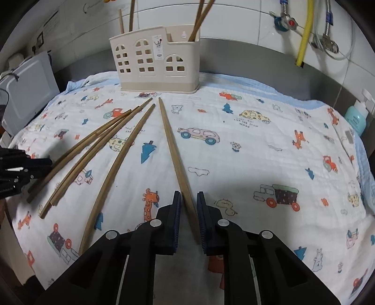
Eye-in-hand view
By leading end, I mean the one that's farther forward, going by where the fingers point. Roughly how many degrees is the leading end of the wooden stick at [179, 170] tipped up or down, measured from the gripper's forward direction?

36 degrees up

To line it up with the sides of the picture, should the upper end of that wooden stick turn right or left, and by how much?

turn it 16 degrees right

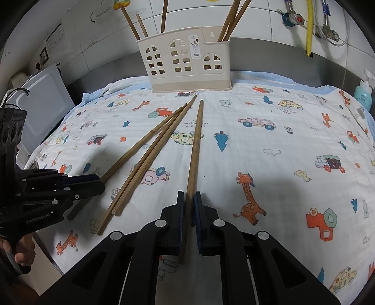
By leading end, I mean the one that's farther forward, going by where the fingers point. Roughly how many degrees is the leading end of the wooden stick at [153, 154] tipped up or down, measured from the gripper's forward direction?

39 degrees up

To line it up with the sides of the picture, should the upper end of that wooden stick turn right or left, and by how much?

turn it 34 degrees left

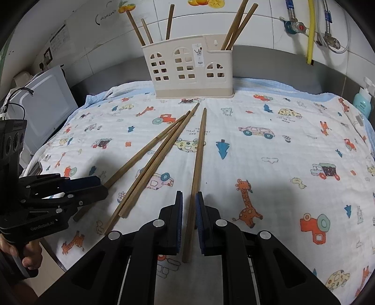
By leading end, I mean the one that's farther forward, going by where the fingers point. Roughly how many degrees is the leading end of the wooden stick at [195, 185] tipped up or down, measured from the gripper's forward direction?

35 degrees up

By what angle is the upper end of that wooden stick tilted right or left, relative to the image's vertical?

8 degrees right

